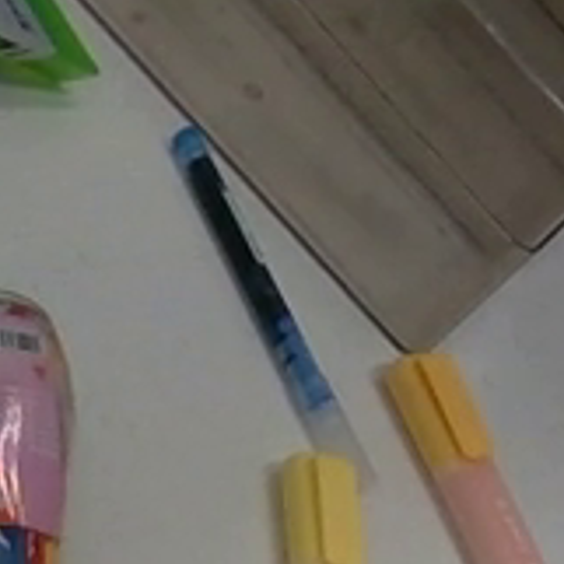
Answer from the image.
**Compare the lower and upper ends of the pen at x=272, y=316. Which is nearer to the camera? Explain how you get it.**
Ends: upper x=179, y=132; lower x=360, y=490
Axis, lower to upper (right, down, forward): [-0.45, -0.81, 0.38]
Result: lower

